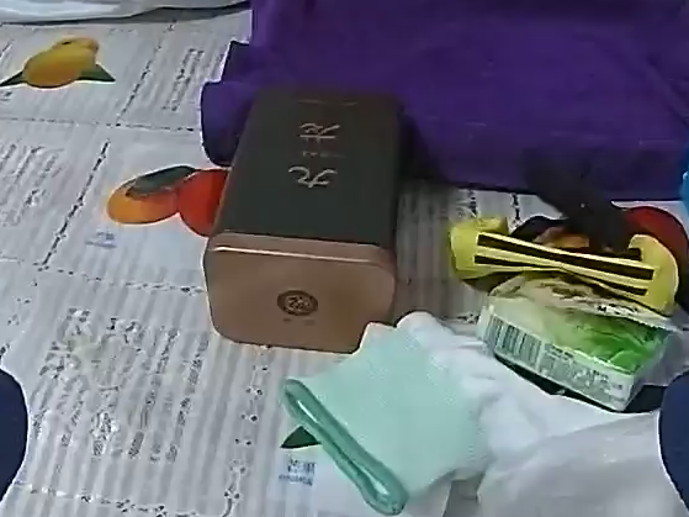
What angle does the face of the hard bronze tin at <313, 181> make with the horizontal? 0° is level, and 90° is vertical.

1 degree.

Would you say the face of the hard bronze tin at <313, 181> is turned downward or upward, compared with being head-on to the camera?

Upward.

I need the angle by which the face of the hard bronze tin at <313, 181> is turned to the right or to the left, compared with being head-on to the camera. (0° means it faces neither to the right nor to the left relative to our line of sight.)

0 degrees.

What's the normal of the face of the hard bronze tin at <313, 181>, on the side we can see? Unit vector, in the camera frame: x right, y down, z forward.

(0.02, -0.67, -0.74)

